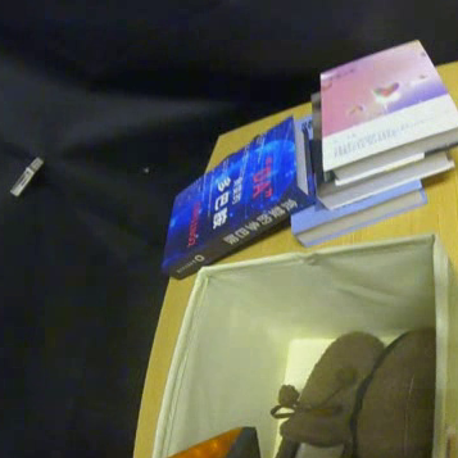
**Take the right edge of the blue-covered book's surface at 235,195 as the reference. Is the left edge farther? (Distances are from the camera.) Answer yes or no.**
Yes.

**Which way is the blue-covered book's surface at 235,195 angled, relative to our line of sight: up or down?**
Up.

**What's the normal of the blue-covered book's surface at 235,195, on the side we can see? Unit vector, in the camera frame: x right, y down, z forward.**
(-0.73, -0.43, -0.53)

